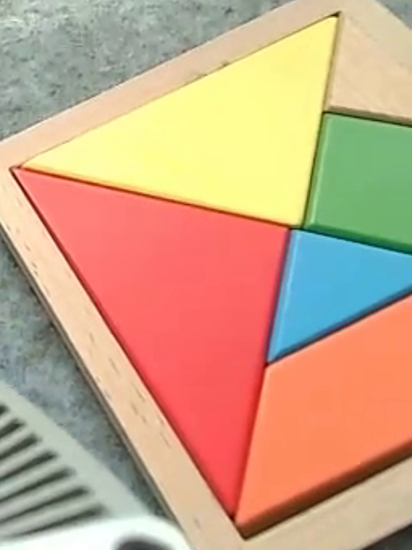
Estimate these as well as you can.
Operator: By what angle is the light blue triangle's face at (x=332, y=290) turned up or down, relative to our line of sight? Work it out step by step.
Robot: Normal (right, down, forward): x=0.15, y=-0.42, z=-0.89
Result: 25 degrees up
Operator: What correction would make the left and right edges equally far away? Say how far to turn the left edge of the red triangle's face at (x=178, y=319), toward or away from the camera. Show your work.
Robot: Normal (right, down, forward): x=0.15, y=-0.43, z=-0.89
Result: turn it 8 degrees away from the camera
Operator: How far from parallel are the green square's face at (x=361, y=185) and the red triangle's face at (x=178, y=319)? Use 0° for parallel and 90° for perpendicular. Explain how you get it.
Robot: Normal (right, down, forward): x=0.16, y=-0.44, z=-0.88
Other normal: x=0.15, y=-0.43, z=-0.89
Result: 1 degree
